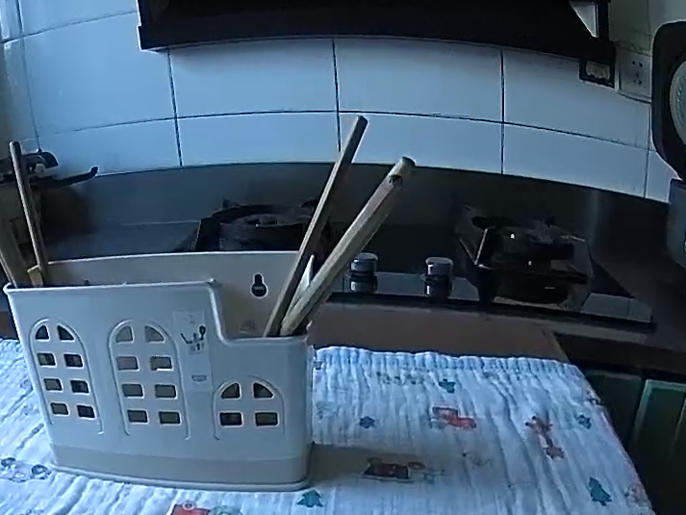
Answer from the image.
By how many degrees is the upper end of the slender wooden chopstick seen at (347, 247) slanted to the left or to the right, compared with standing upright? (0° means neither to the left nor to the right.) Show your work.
Ends: upper (411, 160); lower (283, 335)
Axis, lower to upper (right, down, forward): [0.48, -0.66, -0.58]
Up: [0.00, -0.97, -0.25]
Result: Right by 31°.
